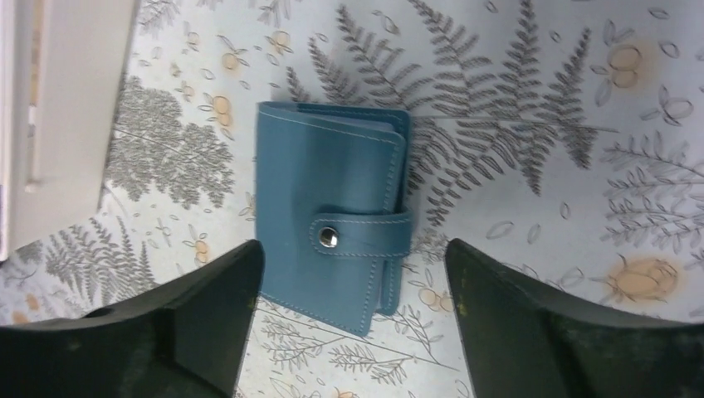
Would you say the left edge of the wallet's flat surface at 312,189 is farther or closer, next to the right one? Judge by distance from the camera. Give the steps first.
Normal (right, down, forward): x=-0.41, y=0.27, z=-0.87
Result: farther

